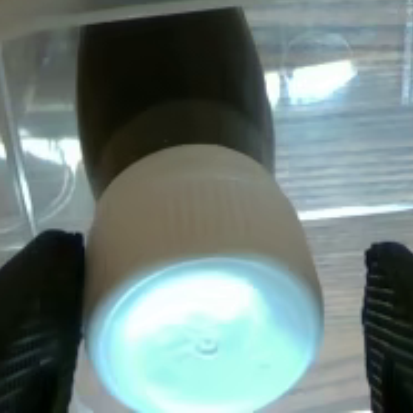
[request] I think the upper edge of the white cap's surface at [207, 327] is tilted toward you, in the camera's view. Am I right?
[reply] yes
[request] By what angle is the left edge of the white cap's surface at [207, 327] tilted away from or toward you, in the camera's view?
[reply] toward by 5°
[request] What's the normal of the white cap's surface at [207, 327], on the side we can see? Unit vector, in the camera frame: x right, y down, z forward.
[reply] [0.06, 0.58, -0.82]
